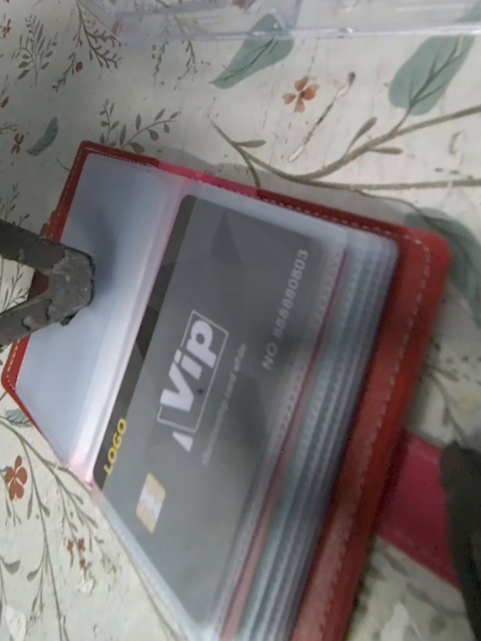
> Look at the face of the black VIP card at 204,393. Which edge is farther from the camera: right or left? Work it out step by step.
Normal (right, down, forward): (-0.64, -0.09, -0.76)
Result: The left edge.
